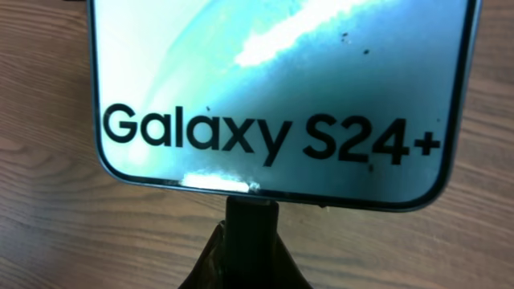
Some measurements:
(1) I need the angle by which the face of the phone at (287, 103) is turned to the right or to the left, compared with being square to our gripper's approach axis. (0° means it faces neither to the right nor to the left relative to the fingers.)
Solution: 8° to the left
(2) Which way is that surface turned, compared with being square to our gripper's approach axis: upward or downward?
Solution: upward
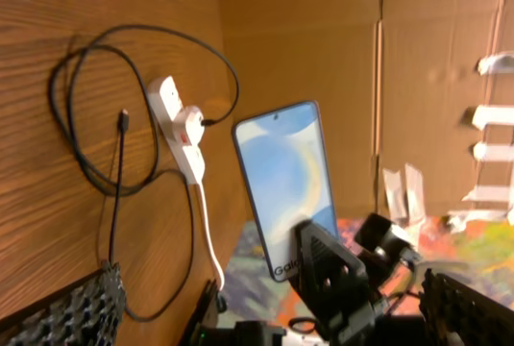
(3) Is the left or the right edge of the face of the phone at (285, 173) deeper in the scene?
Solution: the right edge
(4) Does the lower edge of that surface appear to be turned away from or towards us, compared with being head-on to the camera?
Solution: away from us
